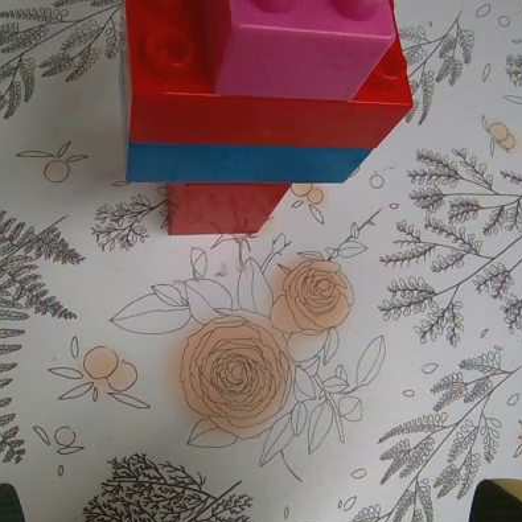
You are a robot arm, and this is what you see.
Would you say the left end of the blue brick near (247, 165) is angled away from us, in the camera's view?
Nope
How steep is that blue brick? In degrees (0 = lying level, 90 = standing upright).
0 degrees
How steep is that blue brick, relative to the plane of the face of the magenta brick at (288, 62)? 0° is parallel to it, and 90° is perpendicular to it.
0 degrees
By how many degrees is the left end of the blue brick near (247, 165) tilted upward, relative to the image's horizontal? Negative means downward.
1
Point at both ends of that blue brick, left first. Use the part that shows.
(126, 164) and (368, 167)
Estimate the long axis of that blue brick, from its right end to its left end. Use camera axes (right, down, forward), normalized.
[-0.95, 0.03, -0.30]
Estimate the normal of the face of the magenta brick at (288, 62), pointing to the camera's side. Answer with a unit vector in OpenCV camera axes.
[0.12, 0.94, -0.32]
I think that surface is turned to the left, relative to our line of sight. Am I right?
Nope
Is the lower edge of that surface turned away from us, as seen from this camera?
Yep
